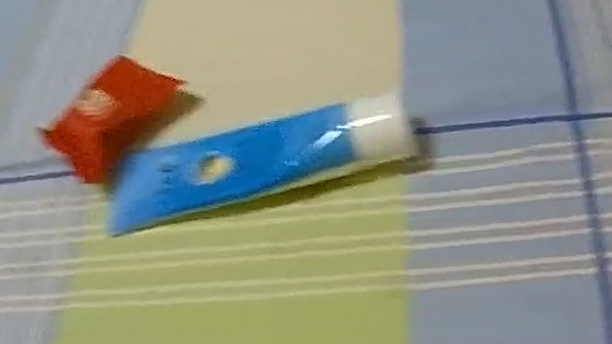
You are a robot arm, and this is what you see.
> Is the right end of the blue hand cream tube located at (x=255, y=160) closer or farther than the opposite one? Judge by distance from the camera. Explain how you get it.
Ends: right (x=409, y=119); left (x=100, y=203)
Axis, left to right (right, down, forward): x=0.91, y=-0.23, z=-0.35
Result: Closer.
